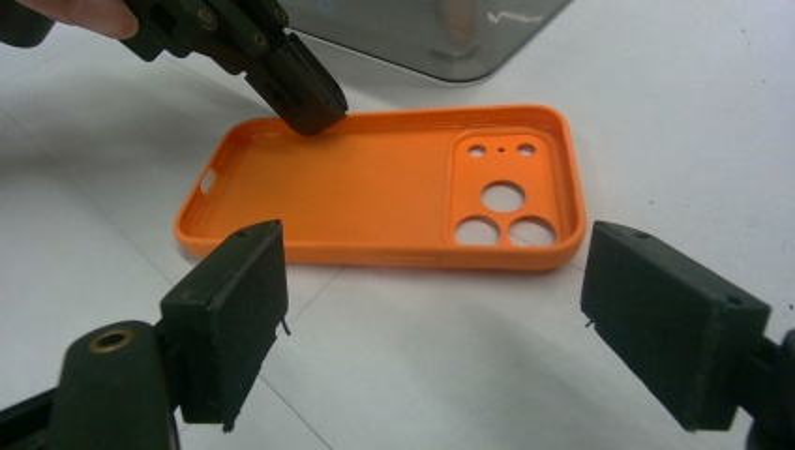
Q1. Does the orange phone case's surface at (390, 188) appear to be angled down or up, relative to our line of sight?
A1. Up

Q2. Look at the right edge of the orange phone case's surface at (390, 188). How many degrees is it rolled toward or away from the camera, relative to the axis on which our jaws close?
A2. 9 degrees toward

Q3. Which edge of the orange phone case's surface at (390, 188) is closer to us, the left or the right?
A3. Right

